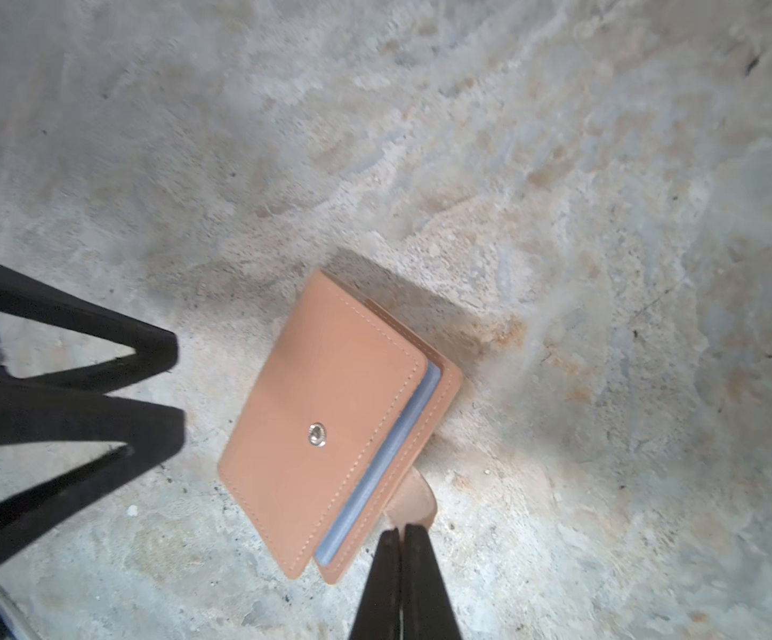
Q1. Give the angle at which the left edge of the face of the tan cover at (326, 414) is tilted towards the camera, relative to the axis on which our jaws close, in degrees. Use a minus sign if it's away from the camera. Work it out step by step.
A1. Normal (right, down, forward): [-0.51, -0.18, -0.84]
Line between the fingertips: [1.00, 0.01, -0.06]
Result: -27

